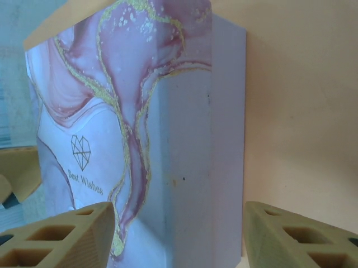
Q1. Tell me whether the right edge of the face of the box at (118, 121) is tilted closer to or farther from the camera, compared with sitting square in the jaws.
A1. Closer to the camera

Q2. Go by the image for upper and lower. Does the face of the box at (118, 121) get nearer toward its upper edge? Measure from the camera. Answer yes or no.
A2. Yes

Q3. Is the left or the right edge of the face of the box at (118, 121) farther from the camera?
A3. The left edge

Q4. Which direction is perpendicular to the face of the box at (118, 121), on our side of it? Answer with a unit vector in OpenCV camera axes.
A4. [-0.68, 0.14, -0.72]

